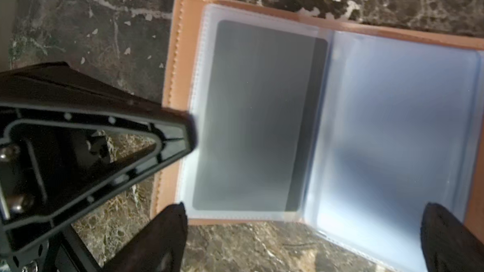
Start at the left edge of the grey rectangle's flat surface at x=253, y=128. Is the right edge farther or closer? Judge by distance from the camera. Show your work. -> Normal (right, down, forward): x=0.11, y=0.33, z=-0.94
Result: Farther
